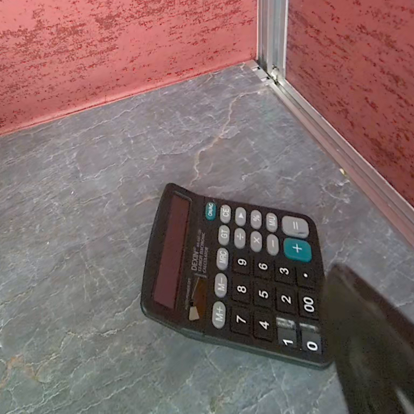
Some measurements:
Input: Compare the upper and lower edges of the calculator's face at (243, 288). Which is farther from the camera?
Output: the upper edge
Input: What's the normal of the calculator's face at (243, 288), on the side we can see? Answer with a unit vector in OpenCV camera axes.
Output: (0.08, -0.57, -0.82)
